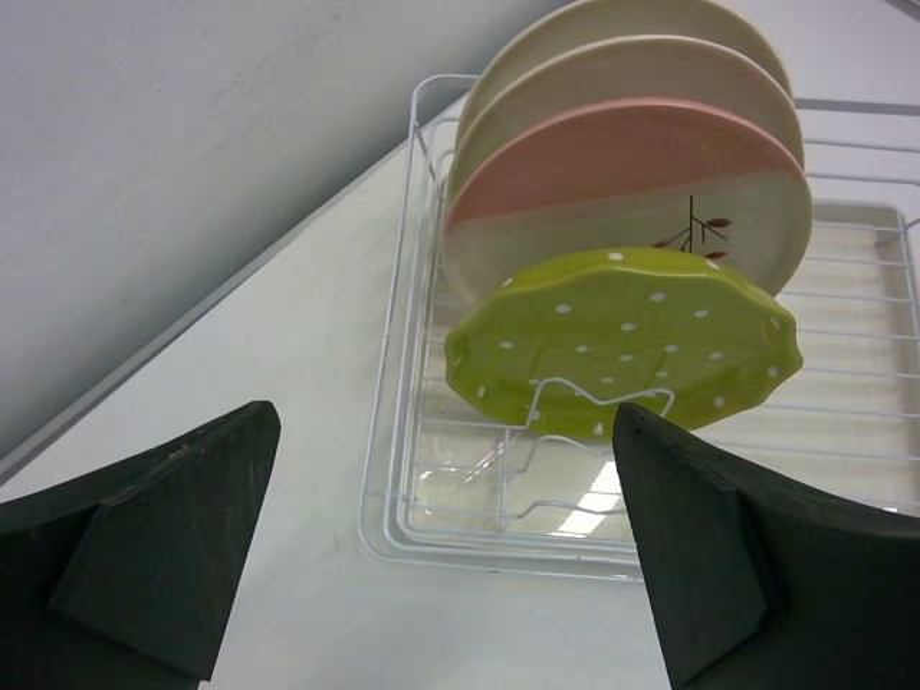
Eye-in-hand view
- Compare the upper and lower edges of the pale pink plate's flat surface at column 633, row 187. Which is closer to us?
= The upper edge.
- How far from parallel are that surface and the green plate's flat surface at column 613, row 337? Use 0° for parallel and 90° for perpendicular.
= 5 degrees.
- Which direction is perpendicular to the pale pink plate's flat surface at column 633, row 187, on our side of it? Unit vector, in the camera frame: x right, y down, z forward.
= (-0.09, 0.84, -0.54)
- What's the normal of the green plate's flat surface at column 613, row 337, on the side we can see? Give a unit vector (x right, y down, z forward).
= (-0.06, 0.88, -0.47)
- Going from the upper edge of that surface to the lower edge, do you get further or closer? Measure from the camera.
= Further.
